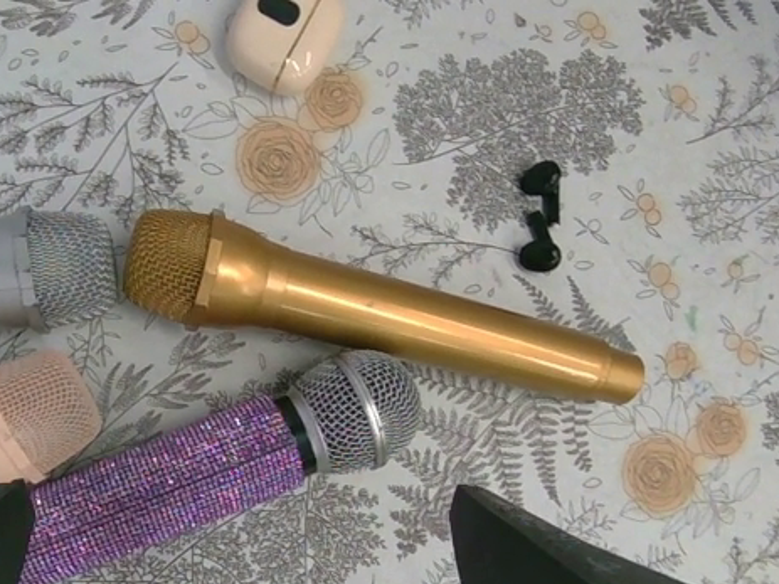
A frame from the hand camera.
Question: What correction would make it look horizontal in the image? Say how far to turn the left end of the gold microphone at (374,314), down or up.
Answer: Turn it 14 degrees down.

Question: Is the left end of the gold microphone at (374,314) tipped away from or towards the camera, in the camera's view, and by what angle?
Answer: 24 degrees towards the camera.

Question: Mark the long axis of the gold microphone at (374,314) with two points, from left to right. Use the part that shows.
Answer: (128,252) and (643,383)

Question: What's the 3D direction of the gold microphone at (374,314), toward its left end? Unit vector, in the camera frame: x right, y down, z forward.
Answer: x=-0.90, y=-0.25, z=-0.37

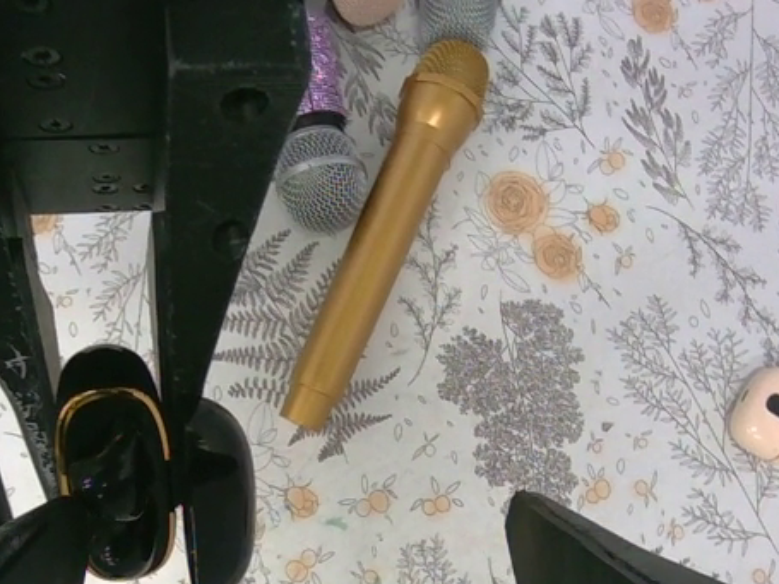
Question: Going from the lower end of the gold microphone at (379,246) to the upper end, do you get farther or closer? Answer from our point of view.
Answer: Farther.

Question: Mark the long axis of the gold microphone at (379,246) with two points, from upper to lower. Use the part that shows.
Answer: (469,44) and (300,425)

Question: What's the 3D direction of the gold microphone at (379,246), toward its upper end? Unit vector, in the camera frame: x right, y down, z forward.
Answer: x=0.39, y=-0.89, z=0.25

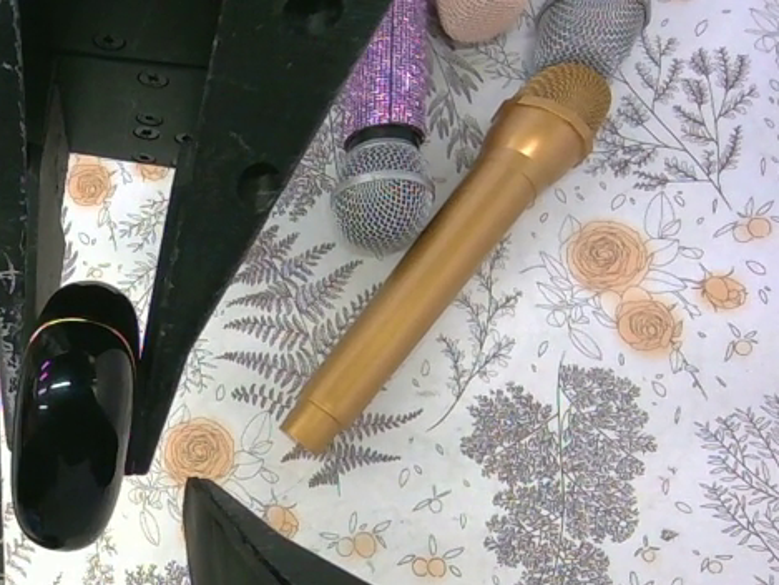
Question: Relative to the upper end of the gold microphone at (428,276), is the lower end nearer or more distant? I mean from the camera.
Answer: Nearer.

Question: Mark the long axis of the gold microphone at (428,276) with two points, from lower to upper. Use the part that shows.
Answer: (296,441) and (593,70)

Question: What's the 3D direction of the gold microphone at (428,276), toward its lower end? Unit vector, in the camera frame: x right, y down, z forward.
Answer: x=-0.57, y=0.77, z=-0.29

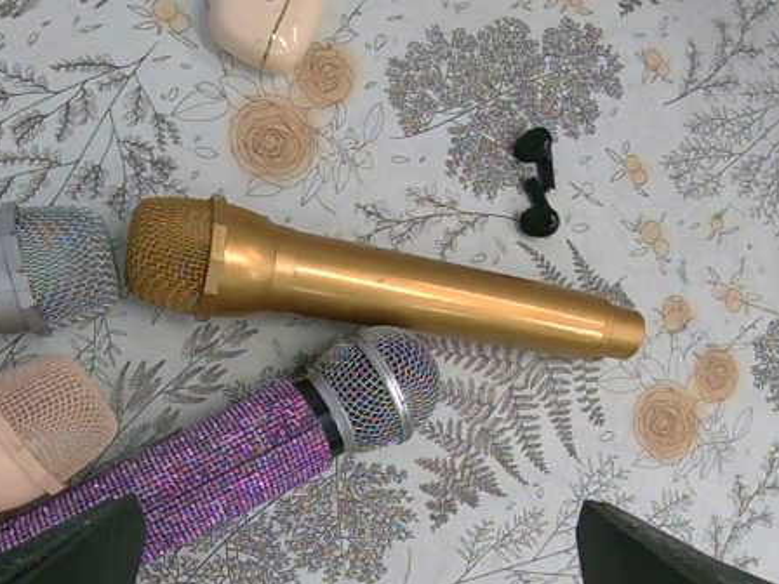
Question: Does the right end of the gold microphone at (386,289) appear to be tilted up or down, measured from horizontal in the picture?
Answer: Down.

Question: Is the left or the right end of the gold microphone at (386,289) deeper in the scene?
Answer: The right end.

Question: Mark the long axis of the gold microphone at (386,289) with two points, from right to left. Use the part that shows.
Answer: (644,336) and (127,243)

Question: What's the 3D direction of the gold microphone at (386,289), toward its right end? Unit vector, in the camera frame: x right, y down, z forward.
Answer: x=0.91, y=0.16, z=0.37

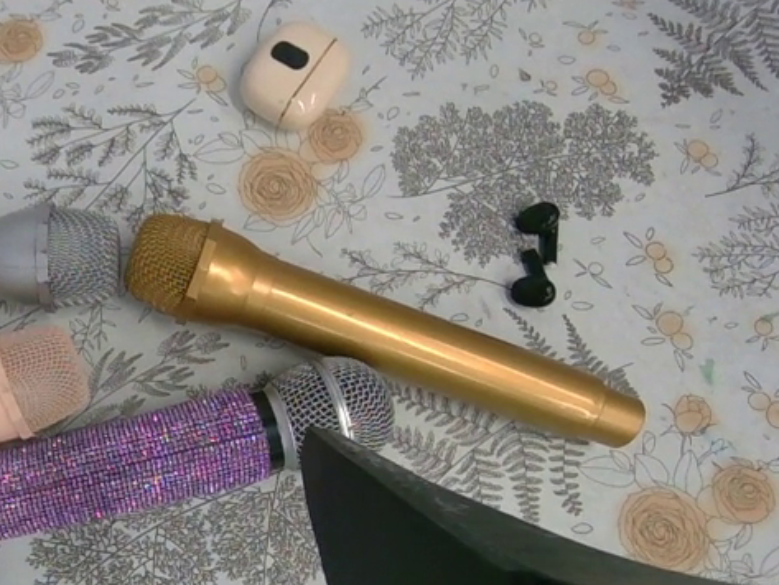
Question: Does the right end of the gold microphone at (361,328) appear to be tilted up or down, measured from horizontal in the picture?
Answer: Down.

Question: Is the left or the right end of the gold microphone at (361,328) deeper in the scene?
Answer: The right end.

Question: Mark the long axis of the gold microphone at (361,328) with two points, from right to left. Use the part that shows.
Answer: (641,427) and (132,247)

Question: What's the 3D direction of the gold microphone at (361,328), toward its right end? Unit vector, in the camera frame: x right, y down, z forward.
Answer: x=0.88, y=0.35, z=0.32

